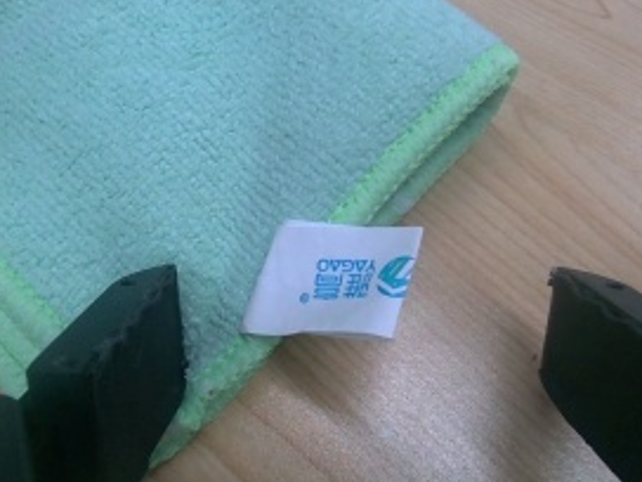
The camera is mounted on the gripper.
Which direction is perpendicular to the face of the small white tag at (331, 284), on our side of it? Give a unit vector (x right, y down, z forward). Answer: x=-0.02, y=-0.11, z=-0.99
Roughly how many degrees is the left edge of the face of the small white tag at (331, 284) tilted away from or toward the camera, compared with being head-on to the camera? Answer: 0°
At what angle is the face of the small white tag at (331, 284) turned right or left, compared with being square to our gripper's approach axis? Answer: 1° left
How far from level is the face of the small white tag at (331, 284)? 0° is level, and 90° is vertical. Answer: 22°
